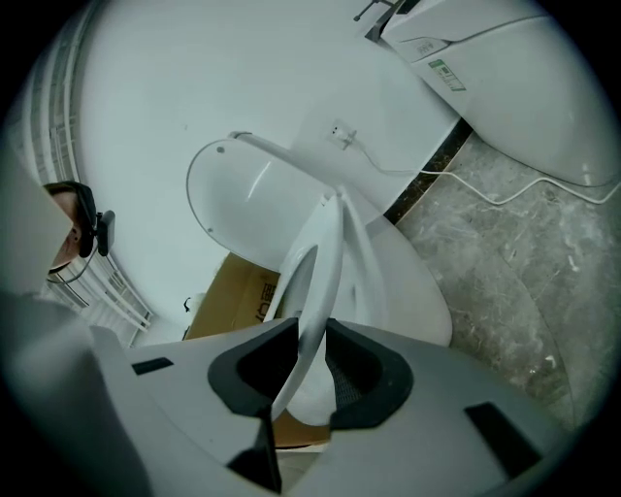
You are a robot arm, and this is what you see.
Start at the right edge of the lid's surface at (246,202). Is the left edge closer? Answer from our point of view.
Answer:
Nope
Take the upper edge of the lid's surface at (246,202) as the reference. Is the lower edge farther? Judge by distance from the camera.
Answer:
Yep
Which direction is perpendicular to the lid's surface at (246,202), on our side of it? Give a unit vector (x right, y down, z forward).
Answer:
(-0.13, 0.60, -0.79)
